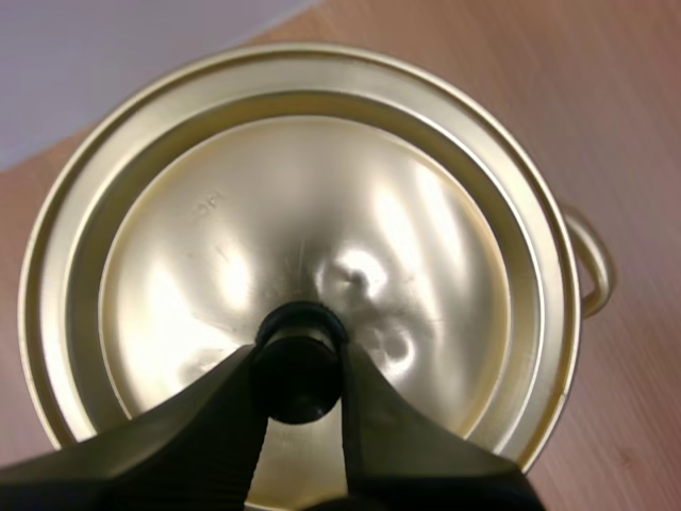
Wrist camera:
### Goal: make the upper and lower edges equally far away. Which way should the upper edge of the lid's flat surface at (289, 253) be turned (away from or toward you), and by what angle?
Turn it 2 degrees away from me.

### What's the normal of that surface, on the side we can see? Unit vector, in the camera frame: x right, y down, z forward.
x=-0.02, y=0.04, z=-1.00

